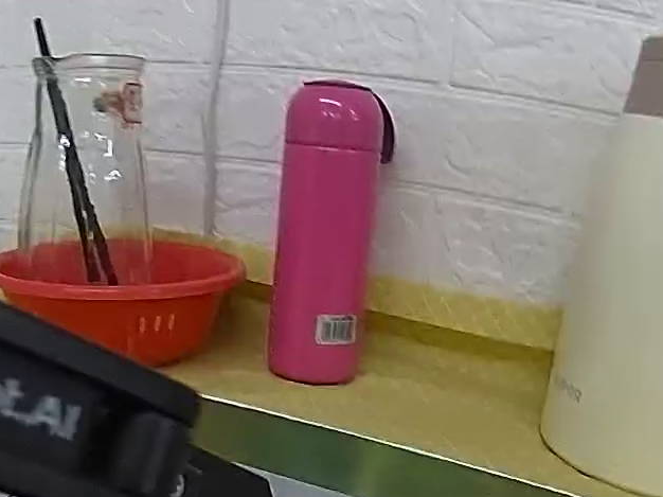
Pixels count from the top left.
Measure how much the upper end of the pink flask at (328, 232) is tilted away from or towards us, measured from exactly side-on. towards us by 6 deg
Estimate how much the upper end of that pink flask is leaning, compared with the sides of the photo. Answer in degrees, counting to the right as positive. 6
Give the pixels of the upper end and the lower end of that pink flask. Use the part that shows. (343, 82) and (311, 383)
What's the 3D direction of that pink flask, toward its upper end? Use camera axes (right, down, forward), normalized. (0.11, -0.99, -0.11)
